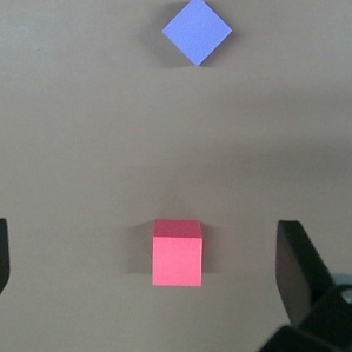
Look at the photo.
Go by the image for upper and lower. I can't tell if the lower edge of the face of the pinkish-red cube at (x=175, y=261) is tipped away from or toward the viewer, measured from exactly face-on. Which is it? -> Away.
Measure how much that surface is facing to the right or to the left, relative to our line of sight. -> 1 deg right.
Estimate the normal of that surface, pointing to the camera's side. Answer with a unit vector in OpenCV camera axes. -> (0.02, 0.28, -0.96)
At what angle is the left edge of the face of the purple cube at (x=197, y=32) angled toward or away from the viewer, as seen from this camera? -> 5 deg toward.
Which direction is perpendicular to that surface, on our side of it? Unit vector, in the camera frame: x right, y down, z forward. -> (0.04, 0.33, -0.94)
